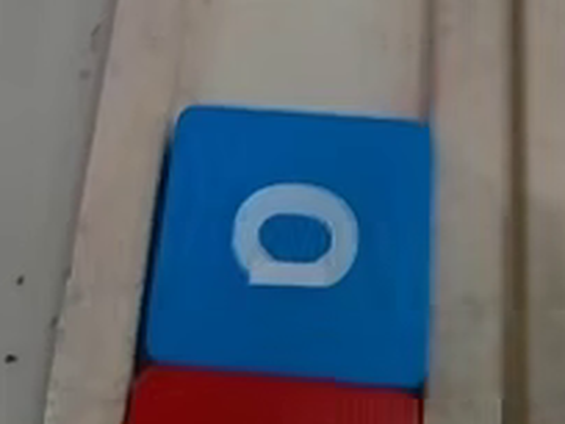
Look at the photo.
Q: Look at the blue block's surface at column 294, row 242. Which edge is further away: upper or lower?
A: the upper edge
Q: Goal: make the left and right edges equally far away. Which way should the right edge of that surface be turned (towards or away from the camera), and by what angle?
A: turn it away from the camera by 1 deg
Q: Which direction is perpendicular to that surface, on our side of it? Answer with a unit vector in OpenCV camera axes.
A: [-0.03, -0.32, -0.95]
